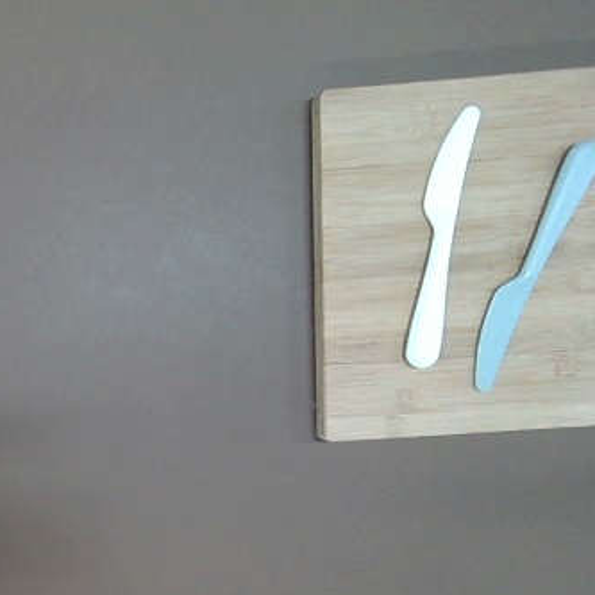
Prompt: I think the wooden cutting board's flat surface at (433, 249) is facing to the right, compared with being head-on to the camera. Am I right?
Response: yes

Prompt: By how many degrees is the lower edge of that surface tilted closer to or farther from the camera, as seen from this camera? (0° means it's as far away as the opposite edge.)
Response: 5° closer to the camera

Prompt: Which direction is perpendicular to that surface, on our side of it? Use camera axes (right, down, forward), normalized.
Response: (0.35, -0.04, -0.94)

